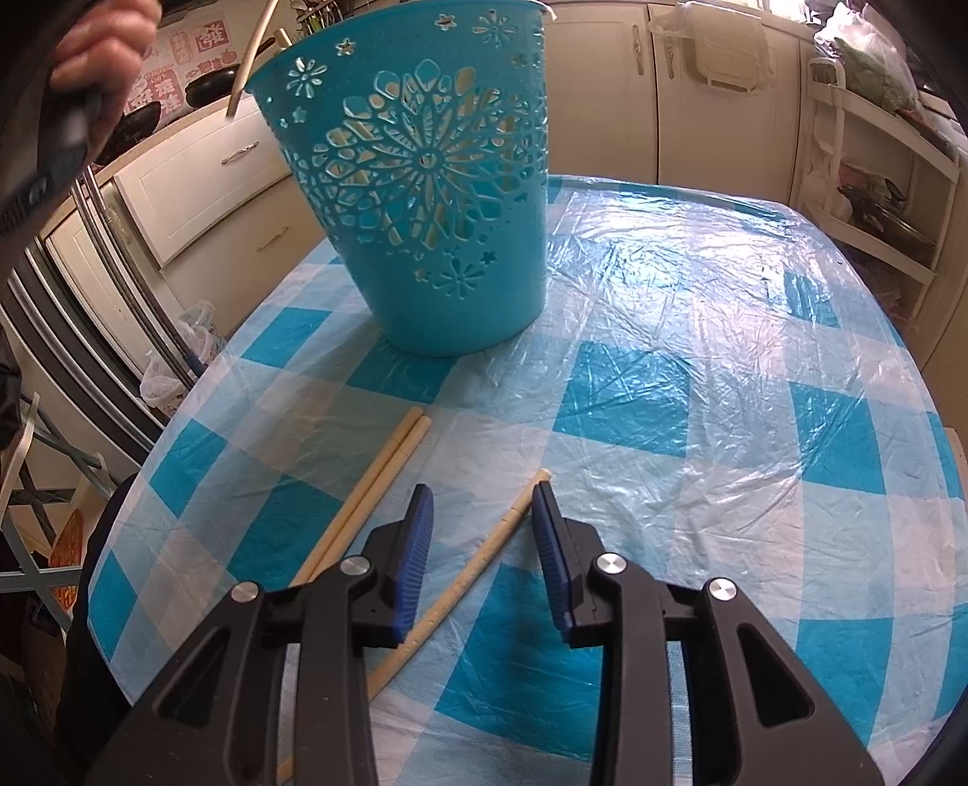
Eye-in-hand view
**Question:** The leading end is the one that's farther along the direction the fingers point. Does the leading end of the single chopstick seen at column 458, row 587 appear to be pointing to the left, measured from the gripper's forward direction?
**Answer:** No

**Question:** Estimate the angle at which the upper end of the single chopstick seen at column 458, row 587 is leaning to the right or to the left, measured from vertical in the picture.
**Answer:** 39° right

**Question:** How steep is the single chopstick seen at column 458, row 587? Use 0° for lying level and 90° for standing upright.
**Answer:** 2°

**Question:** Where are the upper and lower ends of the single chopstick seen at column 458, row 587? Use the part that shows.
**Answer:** column 547, row 470 and column 363, row 695

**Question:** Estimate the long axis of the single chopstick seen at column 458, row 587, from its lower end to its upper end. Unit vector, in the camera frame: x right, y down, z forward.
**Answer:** (0.60, -0.66, 0.46)

